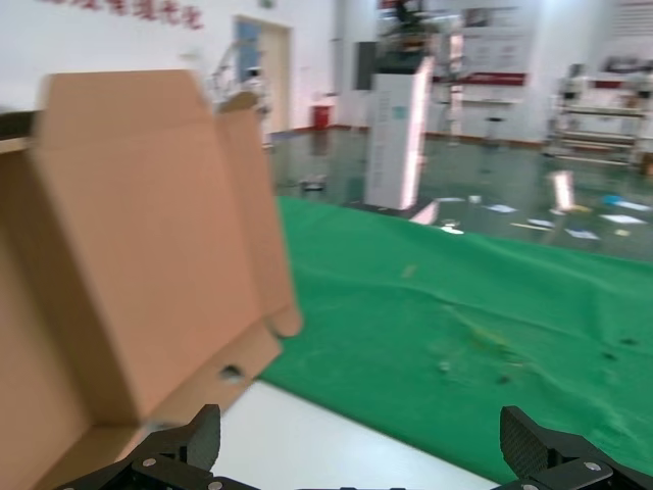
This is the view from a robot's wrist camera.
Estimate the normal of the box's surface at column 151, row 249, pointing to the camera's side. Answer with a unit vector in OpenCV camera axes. [0.88, 0.03, -0.47]
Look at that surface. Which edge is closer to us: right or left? the left edge
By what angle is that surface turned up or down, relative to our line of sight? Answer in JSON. {"direction": "down", "degrees": 3}
